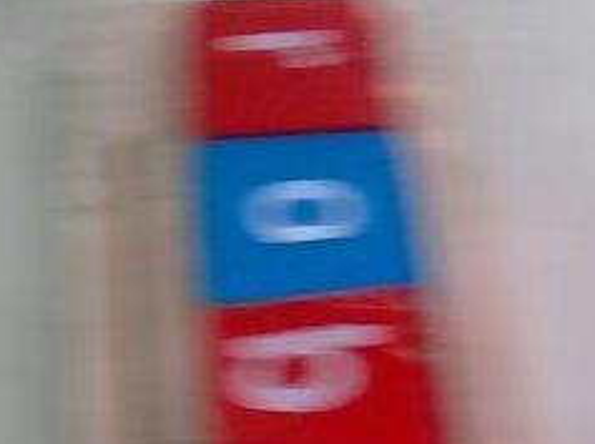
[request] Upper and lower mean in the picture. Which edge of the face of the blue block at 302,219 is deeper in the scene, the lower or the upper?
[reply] Upper.
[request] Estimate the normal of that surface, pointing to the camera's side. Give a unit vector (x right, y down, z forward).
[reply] x=-0.07, y=-0.68, z=-0.73
